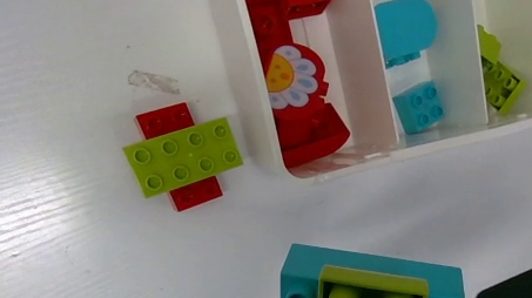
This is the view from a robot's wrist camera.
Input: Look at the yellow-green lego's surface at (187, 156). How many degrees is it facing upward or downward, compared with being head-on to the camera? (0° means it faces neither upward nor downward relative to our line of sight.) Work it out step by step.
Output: Normal (right, down, forward): [0.31, -0.06, -0.95]
Result: up by 3 degrees
